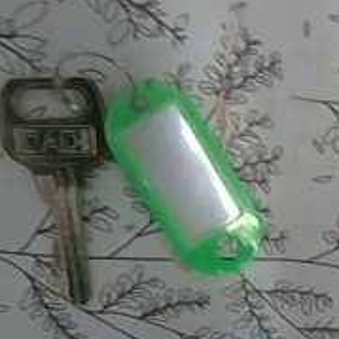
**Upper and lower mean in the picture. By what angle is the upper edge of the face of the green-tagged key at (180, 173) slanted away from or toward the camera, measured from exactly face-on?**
Toward by 3 degrees.

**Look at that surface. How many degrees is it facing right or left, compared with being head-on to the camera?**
0 degrees.

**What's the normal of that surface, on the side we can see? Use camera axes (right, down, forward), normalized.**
x=-0.02, y=0.05, z=-1.00

